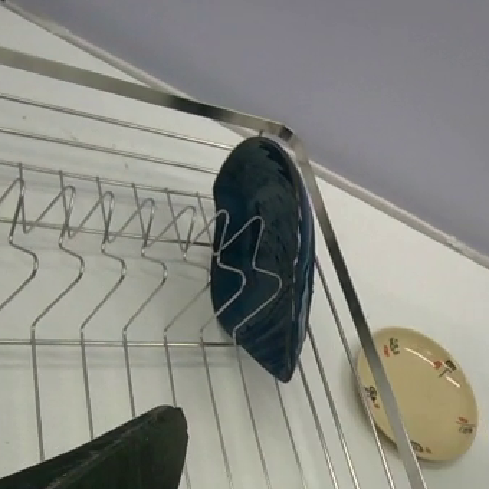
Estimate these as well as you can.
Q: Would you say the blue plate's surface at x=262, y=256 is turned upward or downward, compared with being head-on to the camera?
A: Up.
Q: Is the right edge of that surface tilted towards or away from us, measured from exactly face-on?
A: Towards.
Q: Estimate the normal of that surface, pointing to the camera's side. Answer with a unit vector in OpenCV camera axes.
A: (-0.89, -0.11, -0.45)
